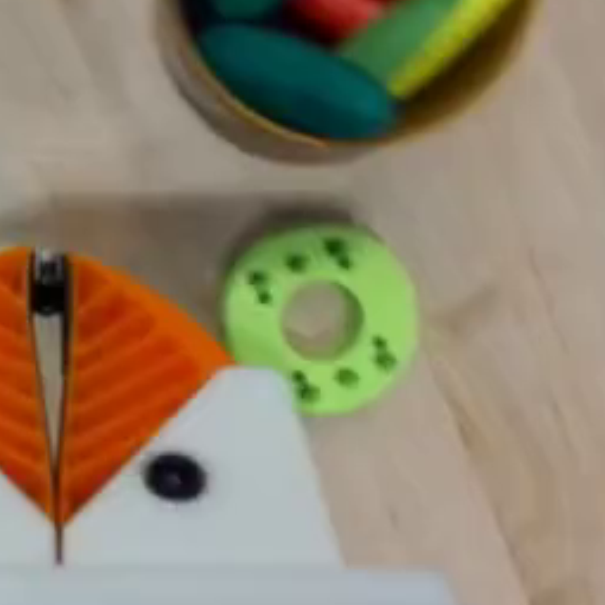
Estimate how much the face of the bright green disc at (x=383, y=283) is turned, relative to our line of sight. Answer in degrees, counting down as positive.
6
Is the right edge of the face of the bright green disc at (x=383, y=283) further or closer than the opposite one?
further
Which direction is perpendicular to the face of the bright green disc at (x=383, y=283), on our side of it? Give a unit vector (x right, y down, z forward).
[0.27, 0.11, -0.95]
